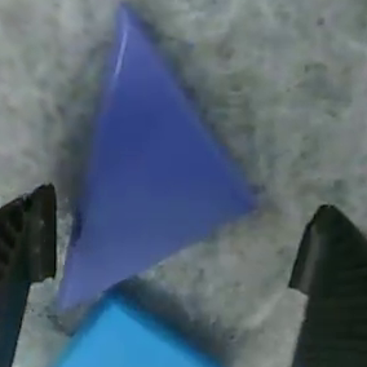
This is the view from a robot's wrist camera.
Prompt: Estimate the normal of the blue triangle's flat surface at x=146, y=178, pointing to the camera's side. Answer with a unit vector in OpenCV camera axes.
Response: [0.13, 0.48, -0.87]

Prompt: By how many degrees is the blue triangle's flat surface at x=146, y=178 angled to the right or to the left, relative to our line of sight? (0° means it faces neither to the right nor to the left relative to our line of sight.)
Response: 5 degrees right.

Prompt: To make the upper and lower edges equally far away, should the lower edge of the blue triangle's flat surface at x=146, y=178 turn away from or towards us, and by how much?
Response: Turn it 28 degrees towards us.

